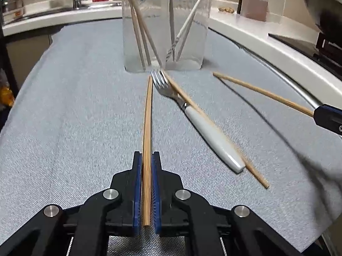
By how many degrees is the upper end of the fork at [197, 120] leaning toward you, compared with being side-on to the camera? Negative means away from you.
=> -45
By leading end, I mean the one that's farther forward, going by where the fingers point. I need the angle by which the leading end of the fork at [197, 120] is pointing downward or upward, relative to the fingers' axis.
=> 18° up.
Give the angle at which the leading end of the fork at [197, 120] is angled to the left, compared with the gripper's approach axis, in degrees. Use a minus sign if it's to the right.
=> 22
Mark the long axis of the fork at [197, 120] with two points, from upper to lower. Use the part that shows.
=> [150, 72] and [243, 169]
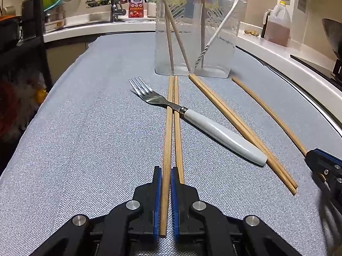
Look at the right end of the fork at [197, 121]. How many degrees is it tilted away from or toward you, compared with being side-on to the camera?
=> 32° toward.
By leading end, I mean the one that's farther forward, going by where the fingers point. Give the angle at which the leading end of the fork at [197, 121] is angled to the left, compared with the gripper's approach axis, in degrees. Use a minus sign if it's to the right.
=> 47
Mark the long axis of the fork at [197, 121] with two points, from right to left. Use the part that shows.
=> [266, 161] and [127, 83]
